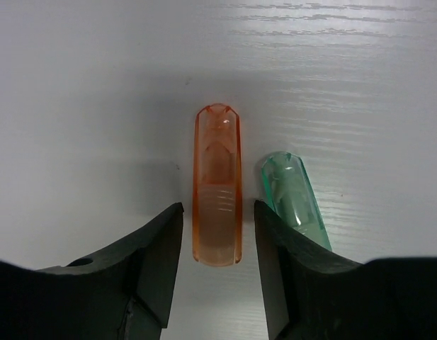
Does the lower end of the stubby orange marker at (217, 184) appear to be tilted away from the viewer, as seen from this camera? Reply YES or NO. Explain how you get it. Ends: lower (216, 266); upper (219, 104)
Axis, upper to lower (right, down, forward): [-0.02, 0.96, 0.27]
Result: YES
